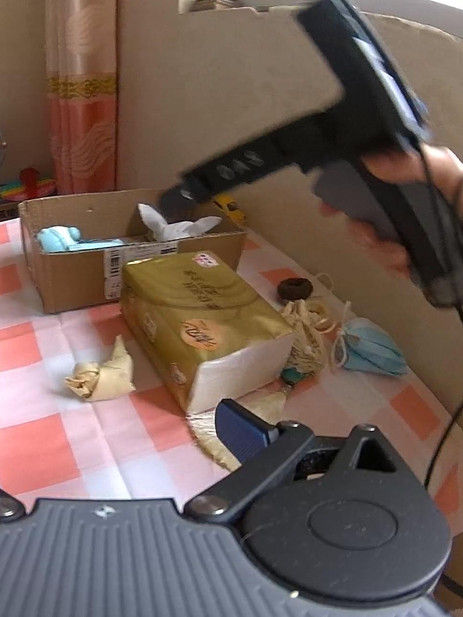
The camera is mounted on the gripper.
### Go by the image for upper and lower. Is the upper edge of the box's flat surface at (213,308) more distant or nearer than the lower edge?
more distant

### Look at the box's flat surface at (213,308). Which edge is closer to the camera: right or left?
left

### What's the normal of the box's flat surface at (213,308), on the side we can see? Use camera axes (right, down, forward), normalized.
(0.23, -0.77, -0.59)

